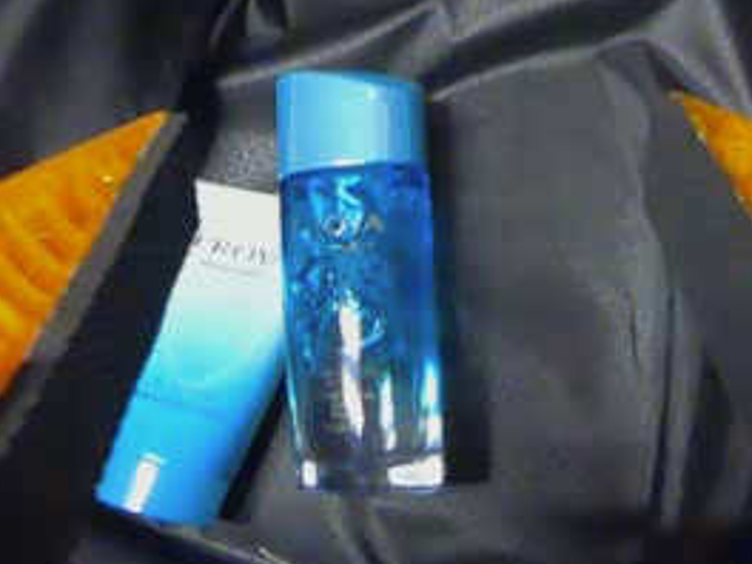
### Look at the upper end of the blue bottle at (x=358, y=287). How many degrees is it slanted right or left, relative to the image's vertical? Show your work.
Ends: upper (x=349, y=72); lower (x=371, y=493)
Result: Left by 3 deg

